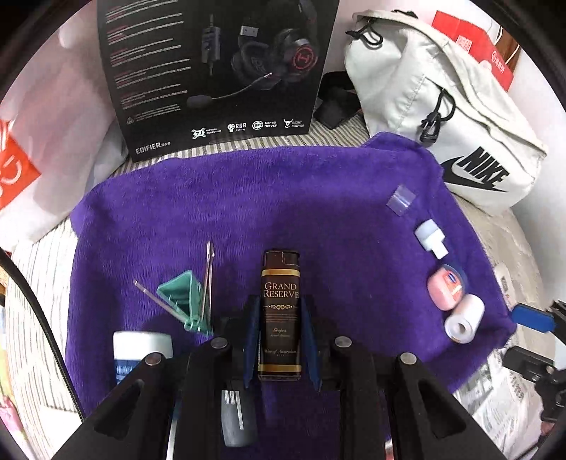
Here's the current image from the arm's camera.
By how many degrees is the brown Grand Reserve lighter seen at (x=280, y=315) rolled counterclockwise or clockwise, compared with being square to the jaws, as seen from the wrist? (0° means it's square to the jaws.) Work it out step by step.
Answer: Ends: upper (x=283, y=249); lower (x=278, y=380)
Axis, lower to upper (right, down, forward): [0.03, -0.85, 0.52]
Fingers: [-0.03, -0.19, 0.98]
Result: 3° CW.
